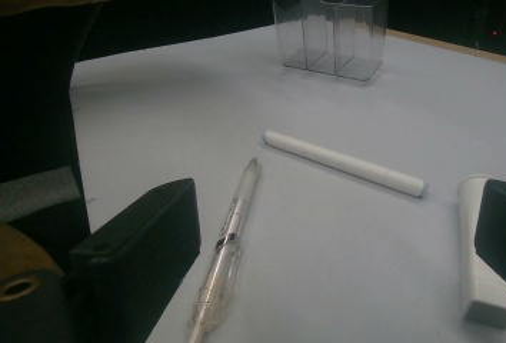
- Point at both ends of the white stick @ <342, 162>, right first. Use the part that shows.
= <426, 191> and <263, 135>
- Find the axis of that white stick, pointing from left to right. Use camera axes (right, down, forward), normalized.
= x=0.74, y=0.31, z=-0.59
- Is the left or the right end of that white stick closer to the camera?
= right
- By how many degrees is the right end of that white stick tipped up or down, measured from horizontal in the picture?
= 19° down
